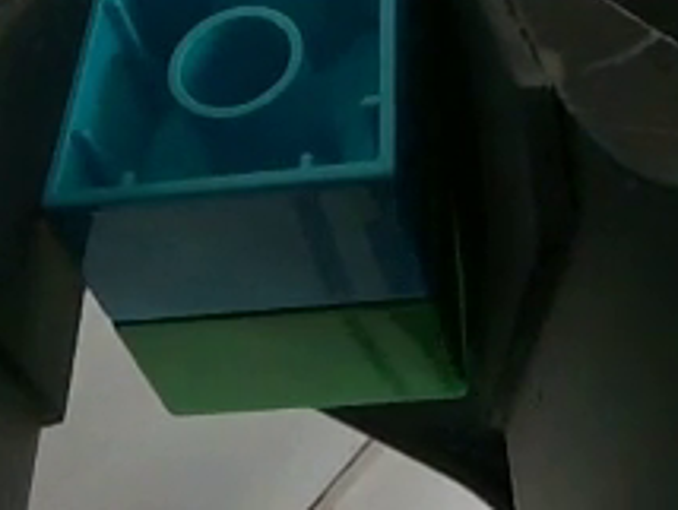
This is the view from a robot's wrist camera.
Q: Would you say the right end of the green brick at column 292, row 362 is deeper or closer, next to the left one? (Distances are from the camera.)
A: closer
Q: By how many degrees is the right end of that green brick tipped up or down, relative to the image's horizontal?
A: 4° up
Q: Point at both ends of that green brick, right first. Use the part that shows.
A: column 461, row 350 and column 120, row 374
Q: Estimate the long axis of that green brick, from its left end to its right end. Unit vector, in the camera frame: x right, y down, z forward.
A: [0.99, -0.08, -0.15]
